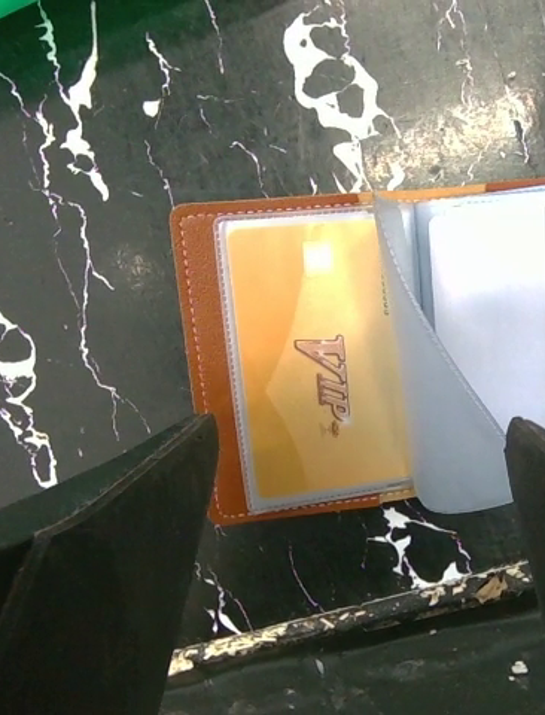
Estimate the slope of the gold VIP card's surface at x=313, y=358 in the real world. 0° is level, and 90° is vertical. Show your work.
Normal (right, down, forward): [0.00, 0.09, -1.00]
Up: [-0.29, 0.19, -0.94]
Result: 18 degrees
